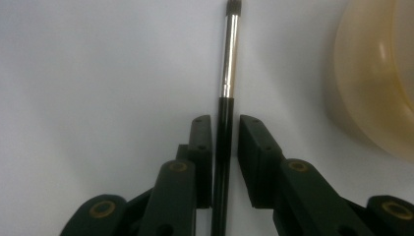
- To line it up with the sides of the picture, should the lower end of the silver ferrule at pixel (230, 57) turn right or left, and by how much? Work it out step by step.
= Ends: lower (227, 97); upper (232, 14)
Result: turn it right by 4°
